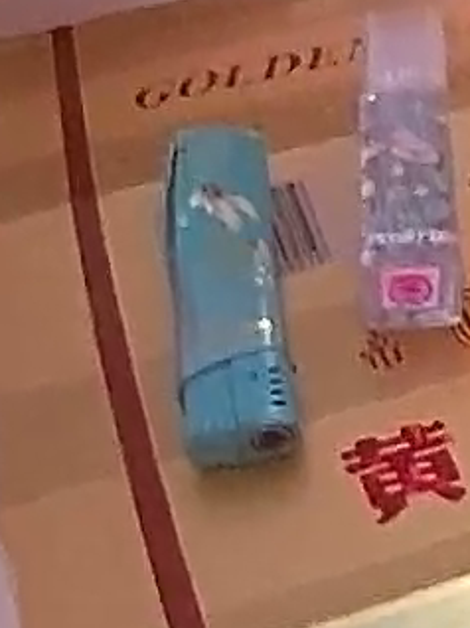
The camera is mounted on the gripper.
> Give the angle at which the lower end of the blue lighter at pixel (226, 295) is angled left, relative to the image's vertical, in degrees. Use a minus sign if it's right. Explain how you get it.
Ends: lower (246, 464); upper (213, 124)
Result: -6
